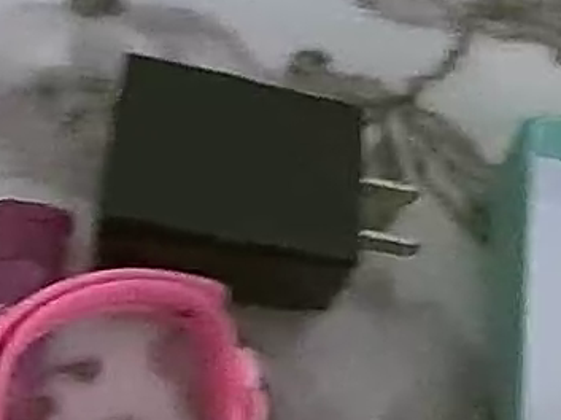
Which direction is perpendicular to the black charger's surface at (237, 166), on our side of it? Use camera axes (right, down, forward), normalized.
[0.27, -0.42, -0.87]
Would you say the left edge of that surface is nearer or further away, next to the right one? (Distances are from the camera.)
nearer
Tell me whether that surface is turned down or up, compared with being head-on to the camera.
up
